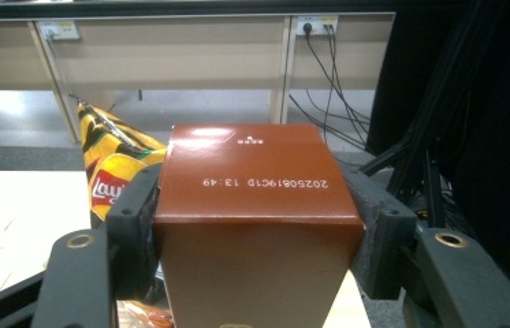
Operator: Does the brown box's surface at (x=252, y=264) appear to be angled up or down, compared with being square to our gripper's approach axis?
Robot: Down.
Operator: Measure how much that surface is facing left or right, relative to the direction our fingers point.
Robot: 0 degrees.
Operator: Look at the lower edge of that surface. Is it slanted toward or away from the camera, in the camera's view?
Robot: Away.
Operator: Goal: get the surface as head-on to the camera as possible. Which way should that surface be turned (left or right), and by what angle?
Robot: Turn it left by 7 degrees.
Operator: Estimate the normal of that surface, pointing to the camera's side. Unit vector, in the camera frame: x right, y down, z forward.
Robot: [0.10, 0.56, -0.82]
